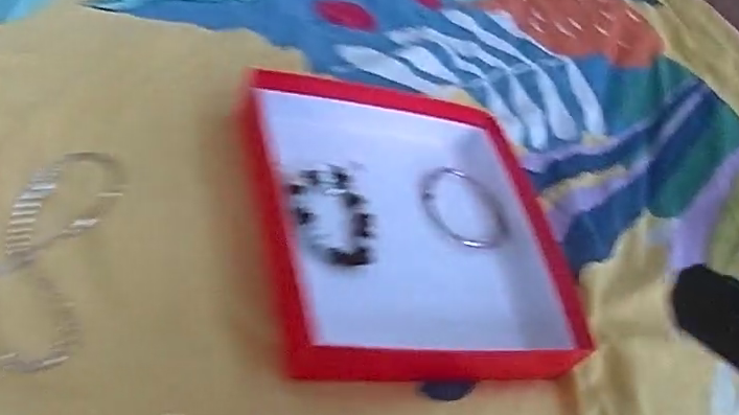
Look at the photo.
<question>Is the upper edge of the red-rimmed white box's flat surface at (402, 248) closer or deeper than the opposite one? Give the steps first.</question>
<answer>Normal (right, down, forward): [0.43, -0.62, -0.65]
Result: deeper</answer>
